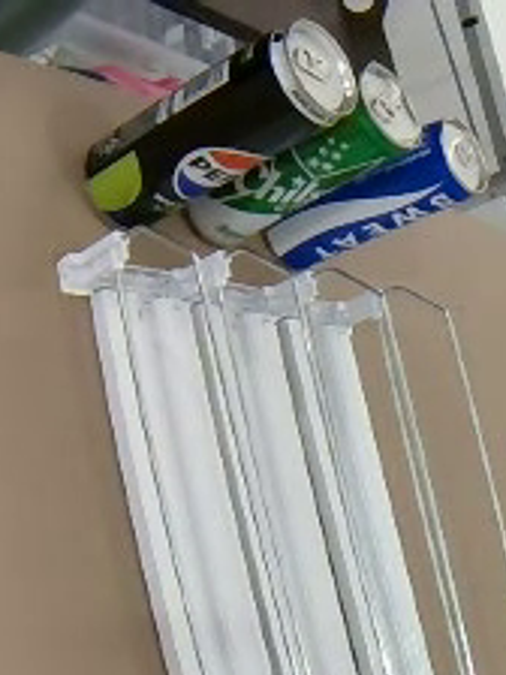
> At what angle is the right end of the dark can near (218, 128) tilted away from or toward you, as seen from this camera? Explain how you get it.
Ends: right (347, 60); left (94, 202)
Axis, left to right (right, down, forward): [0.77, -0.34, -0.54]
Result: toward by 30°
